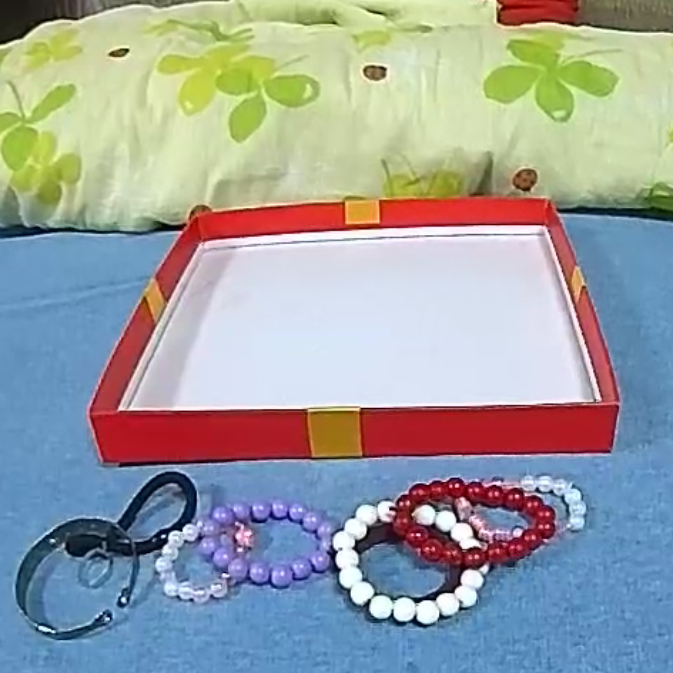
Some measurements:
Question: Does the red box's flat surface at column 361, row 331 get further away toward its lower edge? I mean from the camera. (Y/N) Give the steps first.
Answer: Normal (right, down, forward): (-0.08, -0.85, -0.51)
Result: N

